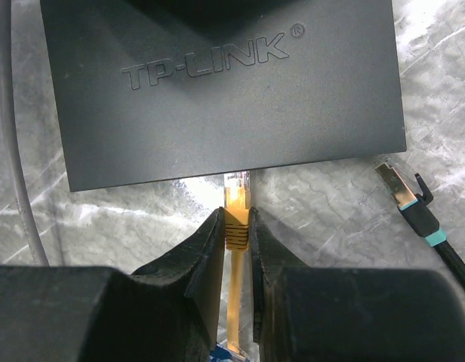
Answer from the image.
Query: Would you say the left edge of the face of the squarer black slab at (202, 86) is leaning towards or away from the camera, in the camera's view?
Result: away
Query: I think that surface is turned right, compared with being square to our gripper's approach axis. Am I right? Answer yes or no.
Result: no
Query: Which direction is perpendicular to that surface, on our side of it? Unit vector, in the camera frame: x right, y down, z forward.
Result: (-0.25, 0.11, -0.96)
